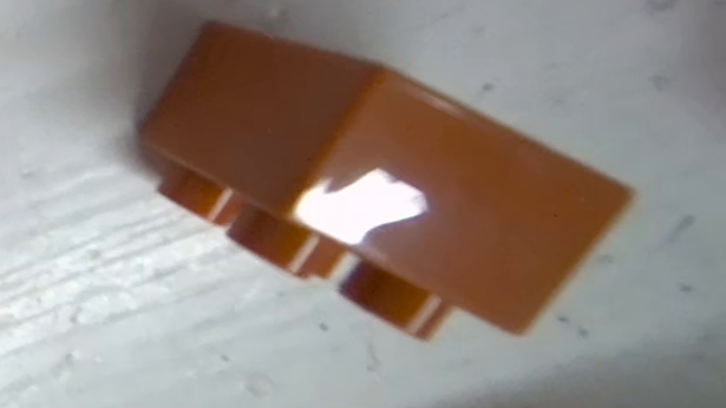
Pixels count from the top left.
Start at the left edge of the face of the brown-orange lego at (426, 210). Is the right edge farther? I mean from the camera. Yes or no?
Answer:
yes
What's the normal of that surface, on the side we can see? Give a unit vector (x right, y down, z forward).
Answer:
x=0.58, y=0.30, z=-0.76
